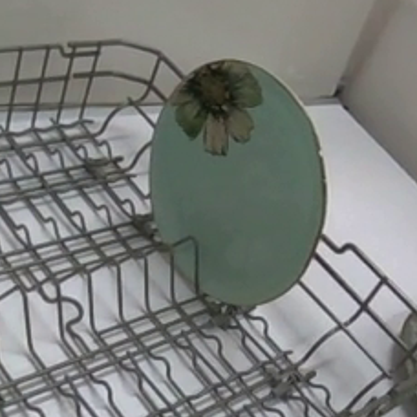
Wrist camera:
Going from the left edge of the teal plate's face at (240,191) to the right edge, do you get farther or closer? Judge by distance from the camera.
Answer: closer
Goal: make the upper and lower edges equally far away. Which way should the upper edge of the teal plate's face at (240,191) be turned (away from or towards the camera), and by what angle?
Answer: turn it 6 degrees away from the camera
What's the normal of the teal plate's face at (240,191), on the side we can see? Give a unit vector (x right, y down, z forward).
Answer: x=-0.72, y=0.09, z=-0.69
